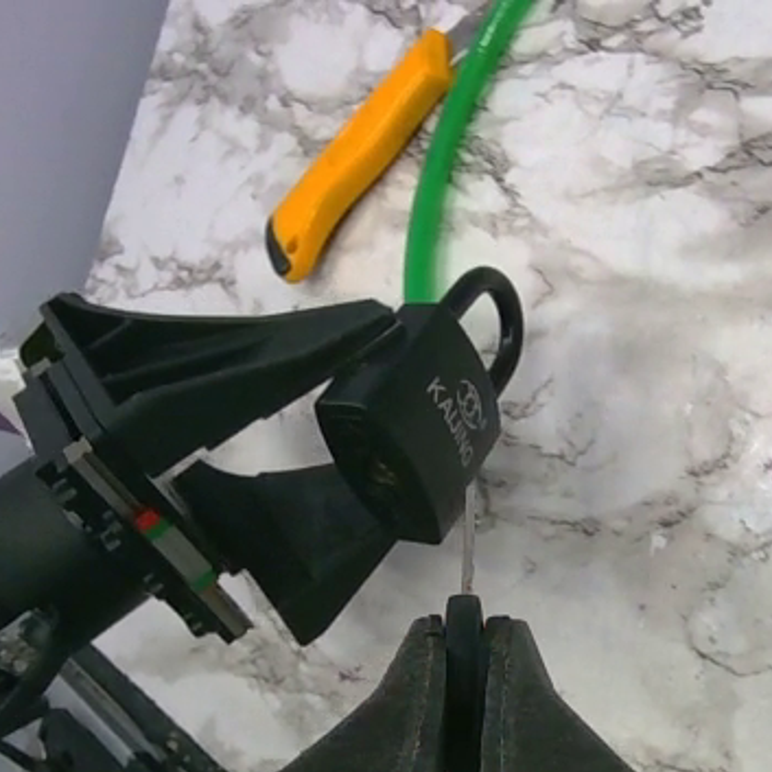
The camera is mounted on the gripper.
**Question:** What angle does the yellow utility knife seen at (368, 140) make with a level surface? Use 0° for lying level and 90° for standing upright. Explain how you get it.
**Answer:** Ends: upper (478, 8); lower (267, 264)
Axis, lower to upper (right, down, forward): [0.65, -0.69, -0.32]
Up: [-0.72, -0.26, -0.65]
Result: 5°

